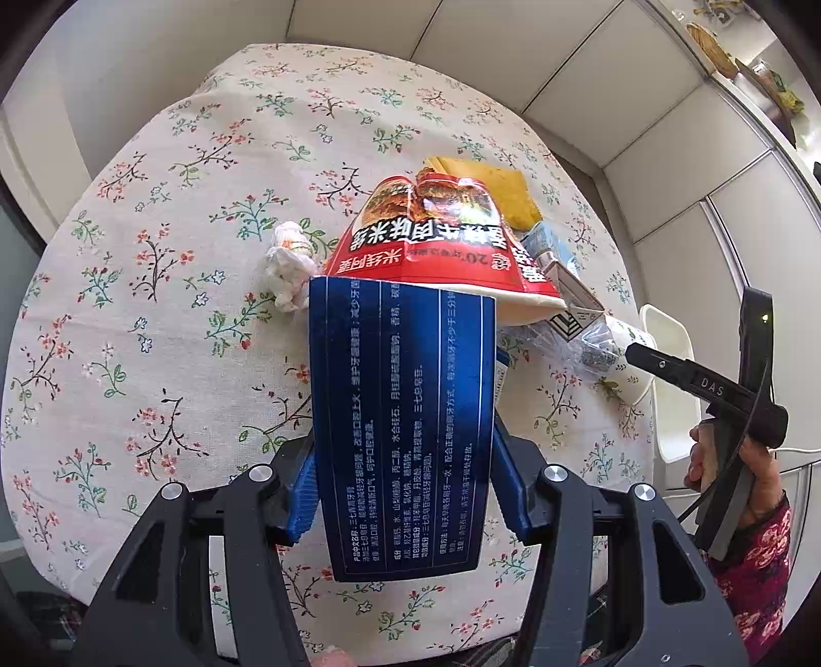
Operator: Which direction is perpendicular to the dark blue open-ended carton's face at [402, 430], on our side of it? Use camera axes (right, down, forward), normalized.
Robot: x=0.24, y=-0.02, z=-0.97
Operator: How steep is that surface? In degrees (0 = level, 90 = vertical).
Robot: 18°
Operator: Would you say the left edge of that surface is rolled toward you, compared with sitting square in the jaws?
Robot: yes
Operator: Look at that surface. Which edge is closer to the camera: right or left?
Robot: left
